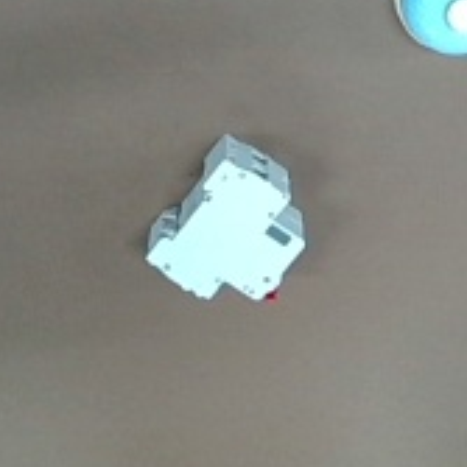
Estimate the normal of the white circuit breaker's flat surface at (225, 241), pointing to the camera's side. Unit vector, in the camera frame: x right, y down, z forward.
x=-0.01, y=0.49, z=-0.87
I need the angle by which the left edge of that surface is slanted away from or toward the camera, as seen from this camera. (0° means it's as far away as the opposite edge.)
Away from the camera by 1 degree.
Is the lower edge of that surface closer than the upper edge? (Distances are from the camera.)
No.
